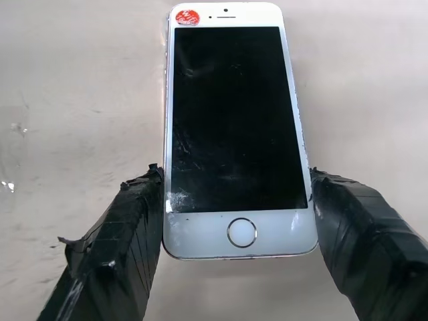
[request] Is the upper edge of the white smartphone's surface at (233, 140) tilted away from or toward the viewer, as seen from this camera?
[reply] away from the viewer
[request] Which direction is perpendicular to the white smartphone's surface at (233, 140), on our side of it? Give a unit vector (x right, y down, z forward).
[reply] (0.02, -0.35, -0.94)
